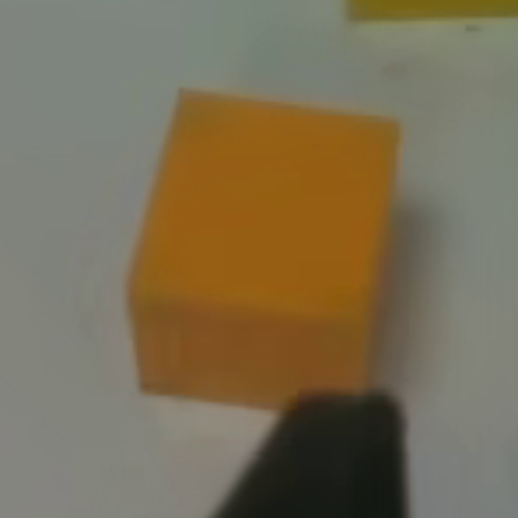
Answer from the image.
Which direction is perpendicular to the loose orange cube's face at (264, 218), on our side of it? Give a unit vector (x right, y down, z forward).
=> x=-0.03, y=-0.50, z=-0.86
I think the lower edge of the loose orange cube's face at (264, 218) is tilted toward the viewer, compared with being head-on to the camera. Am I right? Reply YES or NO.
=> YES
